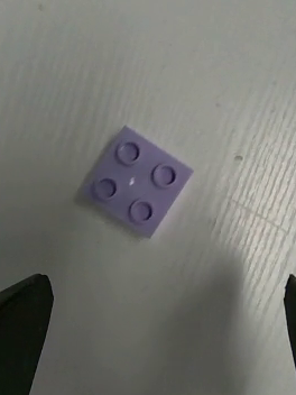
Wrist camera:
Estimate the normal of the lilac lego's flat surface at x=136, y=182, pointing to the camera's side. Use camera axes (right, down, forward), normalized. (0.02, -0.02, -1.00)
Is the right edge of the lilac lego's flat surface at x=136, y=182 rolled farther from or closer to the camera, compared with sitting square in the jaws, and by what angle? farther from the camera by 6°
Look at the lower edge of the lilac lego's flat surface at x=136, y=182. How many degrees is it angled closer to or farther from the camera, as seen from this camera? closer to the camera by 3°
